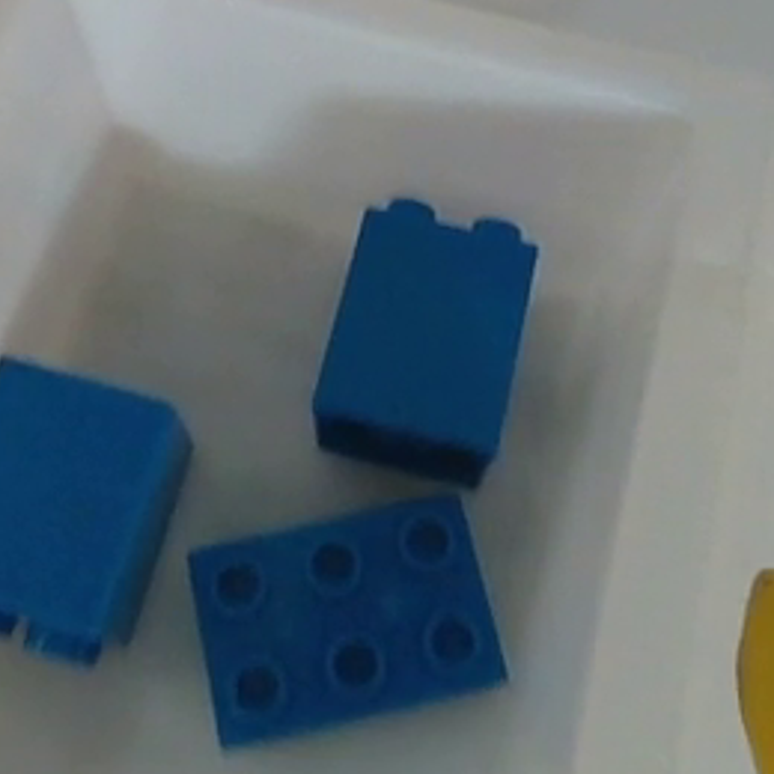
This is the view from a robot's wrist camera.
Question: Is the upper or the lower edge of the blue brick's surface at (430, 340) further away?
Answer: The upper edge

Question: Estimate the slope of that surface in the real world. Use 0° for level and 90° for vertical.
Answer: 2 deg

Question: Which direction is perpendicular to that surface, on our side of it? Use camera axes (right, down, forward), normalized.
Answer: x=0.01, y=-0.28, z=-0.96

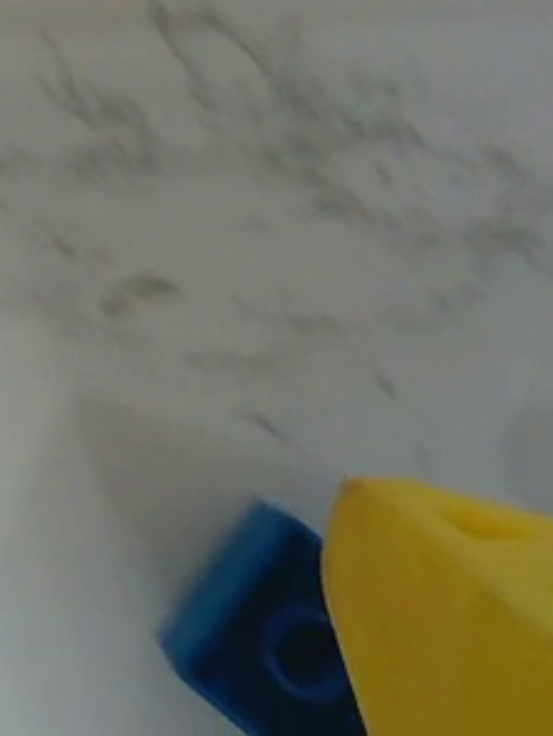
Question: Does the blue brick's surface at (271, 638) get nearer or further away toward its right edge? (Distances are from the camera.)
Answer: Further away

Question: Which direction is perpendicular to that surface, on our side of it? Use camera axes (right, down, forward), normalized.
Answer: x=0.36, y=0.03, z=-0.93

